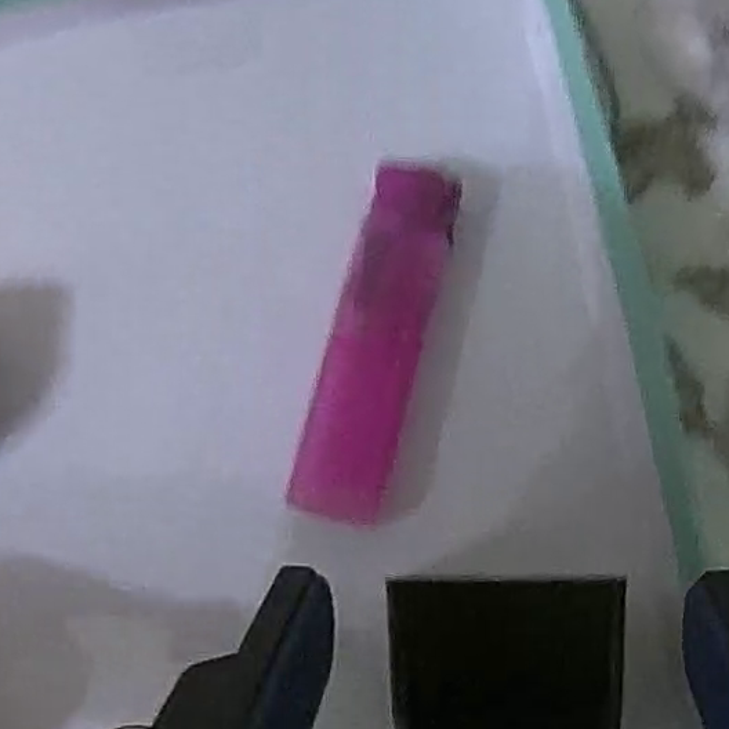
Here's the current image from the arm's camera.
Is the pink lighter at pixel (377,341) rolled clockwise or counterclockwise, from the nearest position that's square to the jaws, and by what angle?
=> clockwise by 13°
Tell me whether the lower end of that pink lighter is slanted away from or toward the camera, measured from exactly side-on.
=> toward
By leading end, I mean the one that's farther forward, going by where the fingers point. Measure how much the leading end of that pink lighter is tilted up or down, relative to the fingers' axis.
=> up by 55°
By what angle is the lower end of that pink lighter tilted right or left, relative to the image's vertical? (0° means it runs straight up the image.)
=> left by 14°
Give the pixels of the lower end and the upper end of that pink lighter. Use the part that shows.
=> (333,521) and (425,163)
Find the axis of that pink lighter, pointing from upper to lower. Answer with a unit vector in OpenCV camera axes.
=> [-0.24, 0.93, -0.30]
